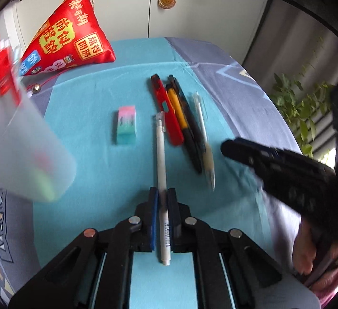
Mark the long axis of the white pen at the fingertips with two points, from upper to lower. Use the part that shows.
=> column 159, row 111 and column 166, row 265
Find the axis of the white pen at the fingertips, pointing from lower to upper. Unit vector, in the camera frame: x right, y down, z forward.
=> [-0.06, -0.89, 0.45]
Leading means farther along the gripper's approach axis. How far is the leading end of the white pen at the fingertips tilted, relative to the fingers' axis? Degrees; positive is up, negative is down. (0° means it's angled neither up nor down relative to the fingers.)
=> 48
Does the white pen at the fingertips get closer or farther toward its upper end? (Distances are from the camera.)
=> Farther.
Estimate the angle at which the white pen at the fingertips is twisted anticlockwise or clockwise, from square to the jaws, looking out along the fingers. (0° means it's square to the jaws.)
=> 4° anticlockwise.
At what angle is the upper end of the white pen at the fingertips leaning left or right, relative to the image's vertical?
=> 3° left.
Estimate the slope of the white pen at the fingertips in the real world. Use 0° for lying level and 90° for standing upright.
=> 1°.
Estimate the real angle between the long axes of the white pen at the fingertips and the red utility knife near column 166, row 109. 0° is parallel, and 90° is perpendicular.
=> 12°.
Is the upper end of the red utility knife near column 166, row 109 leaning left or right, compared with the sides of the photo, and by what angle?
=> 20° left.
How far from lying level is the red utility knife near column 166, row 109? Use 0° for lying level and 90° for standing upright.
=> 1°.
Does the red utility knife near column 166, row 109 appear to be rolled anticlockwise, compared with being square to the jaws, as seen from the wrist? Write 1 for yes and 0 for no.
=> 1
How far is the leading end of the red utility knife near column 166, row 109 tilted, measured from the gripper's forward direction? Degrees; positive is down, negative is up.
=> -51
